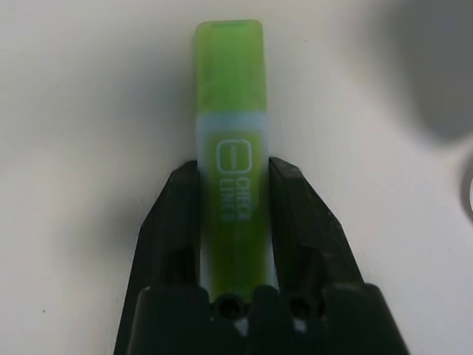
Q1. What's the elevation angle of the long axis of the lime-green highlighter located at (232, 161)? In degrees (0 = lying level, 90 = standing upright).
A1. 0 degrees

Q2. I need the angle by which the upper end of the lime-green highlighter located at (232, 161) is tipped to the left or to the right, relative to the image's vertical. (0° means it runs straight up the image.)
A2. Left by 1 degree

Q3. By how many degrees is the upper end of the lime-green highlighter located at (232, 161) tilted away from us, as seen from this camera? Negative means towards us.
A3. 7

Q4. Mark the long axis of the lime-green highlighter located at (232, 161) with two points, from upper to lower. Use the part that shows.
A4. (228, 21) and (235, 301)

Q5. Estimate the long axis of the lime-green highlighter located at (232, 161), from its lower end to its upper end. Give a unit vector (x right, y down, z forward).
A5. x=-0.02, y=-1.00, z=0.05

